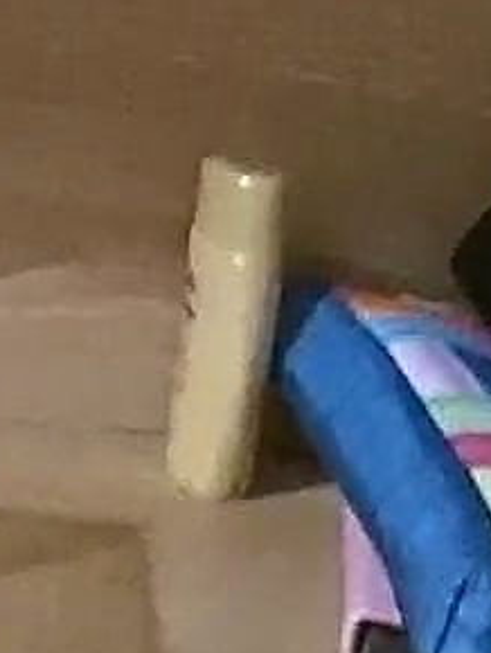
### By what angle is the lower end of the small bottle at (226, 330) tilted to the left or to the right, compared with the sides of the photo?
left by 7°

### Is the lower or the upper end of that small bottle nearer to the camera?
upper

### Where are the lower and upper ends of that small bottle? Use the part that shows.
(204, 499) and (243, 162)

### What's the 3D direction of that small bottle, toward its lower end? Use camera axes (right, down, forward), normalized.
[-0.14, 0.94, 0.31]

